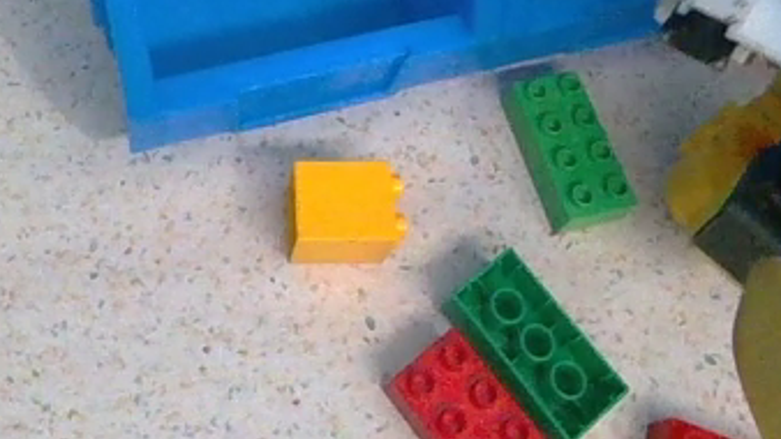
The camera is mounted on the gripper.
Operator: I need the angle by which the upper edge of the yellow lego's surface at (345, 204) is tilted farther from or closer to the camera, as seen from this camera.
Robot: 17 degrees farther from the camera
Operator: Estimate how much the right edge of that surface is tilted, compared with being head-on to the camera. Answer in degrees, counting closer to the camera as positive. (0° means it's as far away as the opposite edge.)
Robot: -9
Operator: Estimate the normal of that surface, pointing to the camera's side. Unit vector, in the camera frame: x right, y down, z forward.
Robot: (0.19, -0.27, -0.94)
